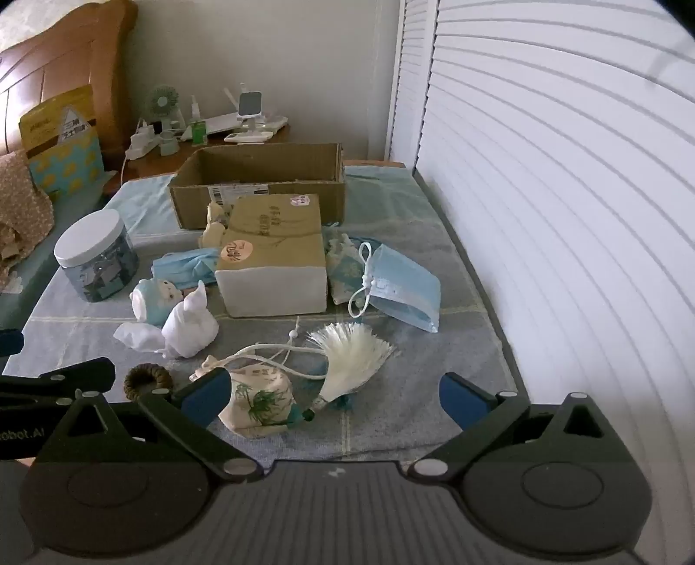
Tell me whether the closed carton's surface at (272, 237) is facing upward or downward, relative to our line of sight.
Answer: Upward
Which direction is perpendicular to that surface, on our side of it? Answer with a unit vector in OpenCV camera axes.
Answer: x=0.06, y=-0.72, z=-0.69
